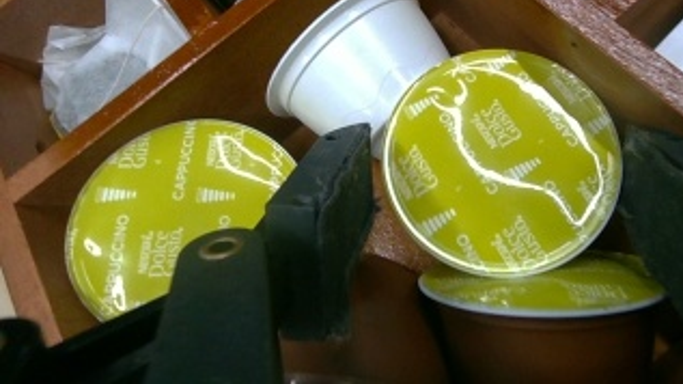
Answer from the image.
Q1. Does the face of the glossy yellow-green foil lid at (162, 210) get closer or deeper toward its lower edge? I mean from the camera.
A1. closer

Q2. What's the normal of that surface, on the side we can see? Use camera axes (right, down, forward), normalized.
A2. (0.03, -0.20, -0.98)

